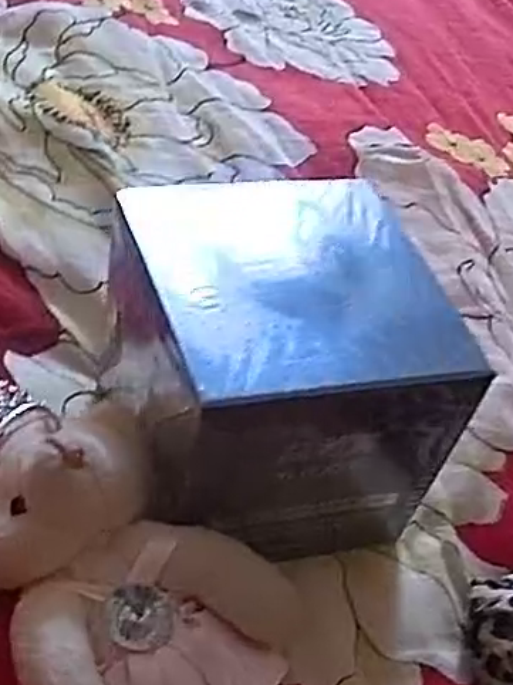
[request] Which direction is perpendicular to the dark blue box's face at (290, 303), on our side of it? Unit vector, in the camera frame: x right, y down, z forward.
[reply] (0.21, -0.68, -0.70)
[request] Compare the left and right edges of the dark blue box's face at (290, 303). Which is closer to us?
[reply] left
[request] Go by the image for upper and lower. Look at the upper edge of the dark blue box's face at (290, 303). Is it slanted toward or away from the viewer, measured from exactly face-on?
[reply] away
